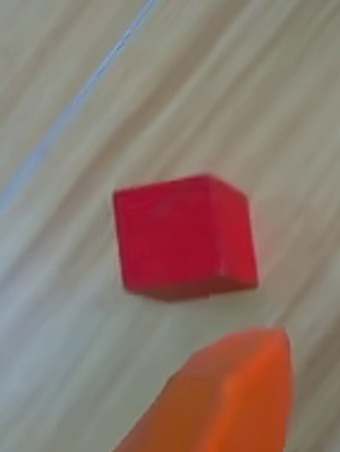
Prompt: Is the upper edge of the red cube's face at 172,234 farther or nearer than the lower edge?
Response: Farther.

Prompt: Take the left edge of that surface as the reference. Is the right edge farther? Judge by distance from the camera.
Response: No.

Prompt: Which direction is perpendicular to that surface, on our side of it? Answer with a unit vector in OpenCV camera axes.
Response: [-0.42, -0.20, -0.88]

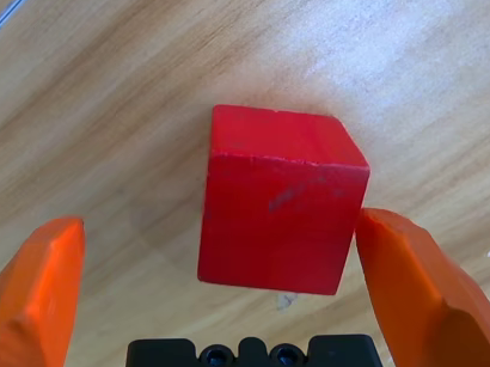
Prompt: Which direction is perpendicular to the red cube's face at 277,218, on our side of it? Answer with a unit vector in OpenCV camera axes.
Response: [0.02, 0.43, -0.90]

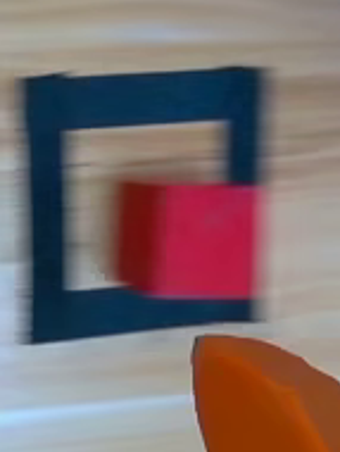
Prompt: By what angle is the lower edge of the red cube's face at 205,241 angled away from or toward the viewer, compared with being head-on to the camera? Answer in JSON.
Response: {"direction": "away", "degrees": 8}

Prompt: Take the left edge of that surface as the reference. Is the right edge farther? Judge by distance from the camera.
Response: Yes.

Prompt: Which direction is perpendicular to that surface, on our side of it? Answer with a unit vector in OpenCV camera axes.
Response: [0.44, 0.10, -0.89]

